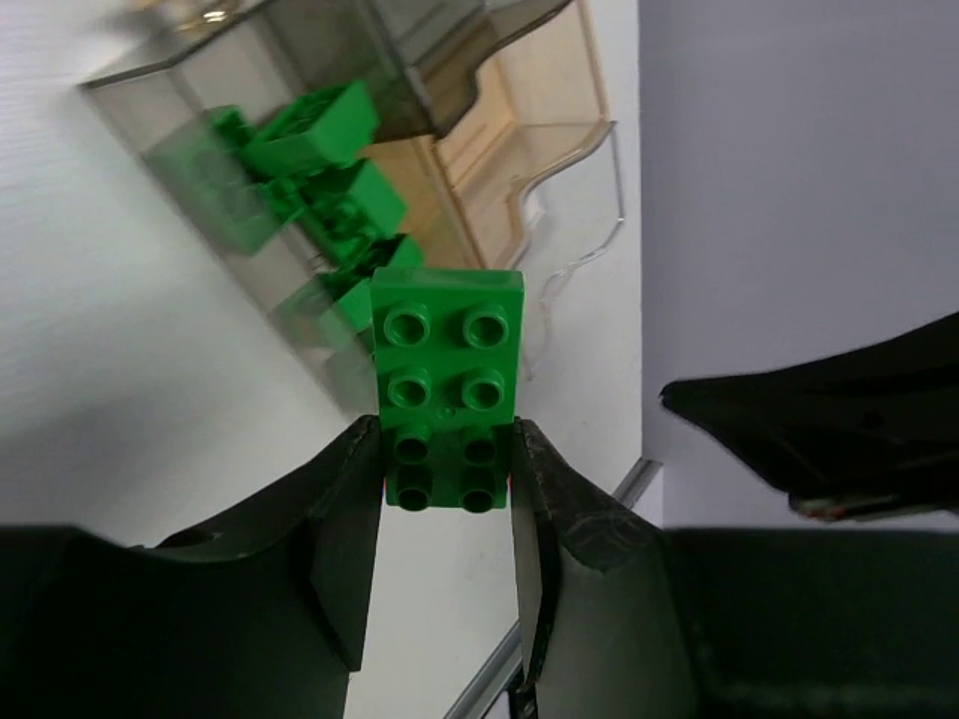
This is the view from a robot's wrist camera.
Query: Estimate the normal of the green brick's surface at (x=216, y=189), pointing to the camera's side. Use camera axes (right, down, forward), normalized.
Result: x=-0.55, y=0.73, z=-0.40
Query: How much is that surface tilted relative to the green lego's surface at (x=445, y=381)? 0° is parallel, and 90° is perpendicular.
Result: 45 deg.
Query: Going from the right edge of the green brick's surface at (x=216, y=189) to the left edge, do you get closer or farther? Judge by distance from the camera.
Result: Farther.
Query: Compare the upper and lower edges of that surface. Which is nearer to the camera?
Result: The upper edge.
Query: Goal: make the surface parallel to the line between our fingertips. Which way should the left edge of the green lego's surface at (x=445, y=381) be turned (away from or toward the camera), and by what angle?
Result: Turn it 1 deg away from the camera.
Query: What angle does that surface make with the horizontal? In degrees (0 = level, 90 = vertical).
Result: 55 deg.
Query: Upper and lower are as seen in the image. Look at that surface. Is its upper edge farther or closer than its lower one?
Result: Closer.
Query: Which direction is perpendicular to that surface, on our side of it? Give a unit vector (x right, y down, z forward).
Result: x=0.02, y=0.51, z=-0.86
